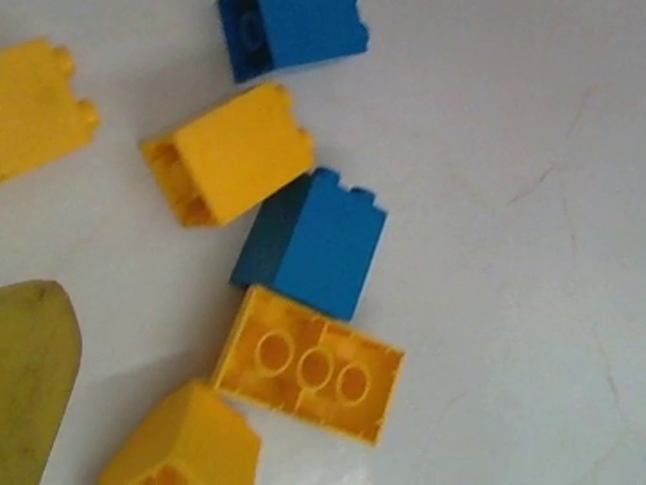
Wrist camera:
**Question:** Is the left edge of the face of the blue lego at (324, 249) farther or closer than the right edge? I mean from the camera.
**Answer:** Closer.

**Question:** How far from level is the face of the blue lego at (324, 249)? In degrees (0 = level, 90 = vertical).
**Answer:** 2 degrees.

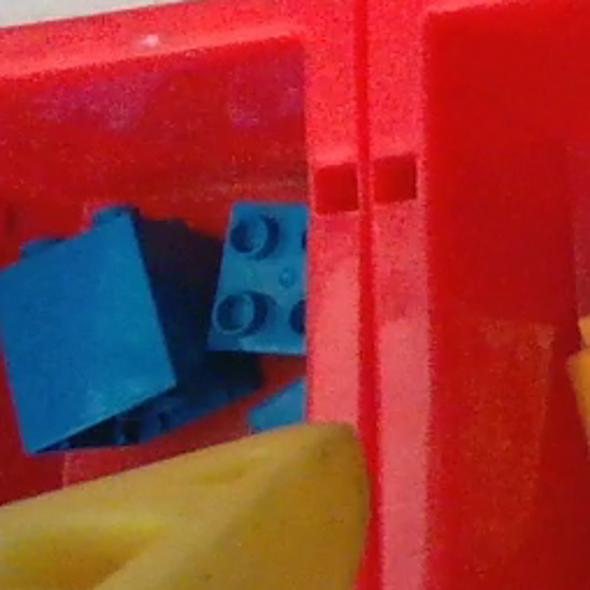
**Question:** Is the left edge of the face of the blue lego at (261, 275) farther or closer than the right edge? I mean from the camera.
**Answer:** Farther.

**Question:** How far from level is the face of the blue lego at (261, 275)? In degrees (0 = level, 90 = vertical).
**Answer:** 3 degrees.

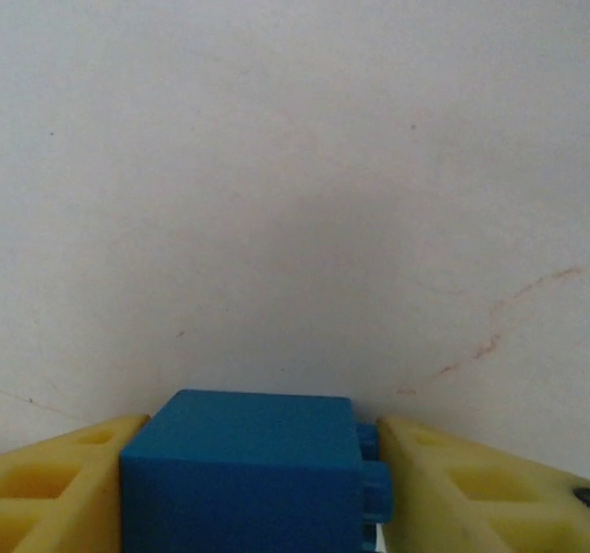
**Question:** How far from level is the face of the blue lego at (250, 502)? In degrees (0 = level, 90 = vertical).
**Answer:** 4 degrees.

